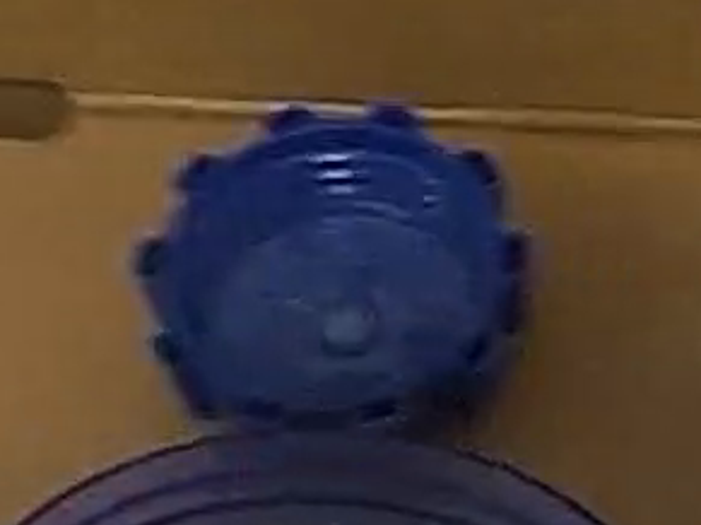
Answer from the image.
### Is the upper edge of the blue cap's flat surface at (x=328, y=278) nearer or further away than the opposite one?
Further away.

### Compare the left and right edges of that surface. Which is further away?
The left edge.

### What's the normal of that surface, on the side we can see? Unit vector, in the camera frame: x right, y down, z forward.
[-0.12, -0.44, -0.89]

